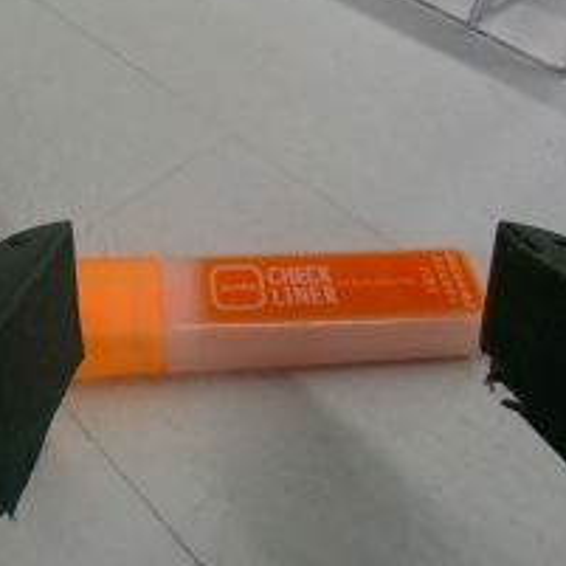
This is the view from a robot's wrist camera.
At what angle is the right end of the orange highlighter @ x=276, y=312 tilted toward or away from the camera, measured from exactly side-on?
away by 12°

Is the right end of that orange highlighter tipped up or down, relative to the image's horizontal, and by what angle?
up by 4°

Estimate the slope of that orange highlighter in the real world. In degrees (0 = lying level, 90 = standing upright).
1°

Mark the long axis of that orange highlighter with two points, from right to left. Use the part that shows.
x=483, y=298 and x=78, y=326

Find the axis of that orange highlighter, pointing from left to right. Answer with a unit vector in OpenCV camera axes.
x=0.98, y=-0.07, z=0.19

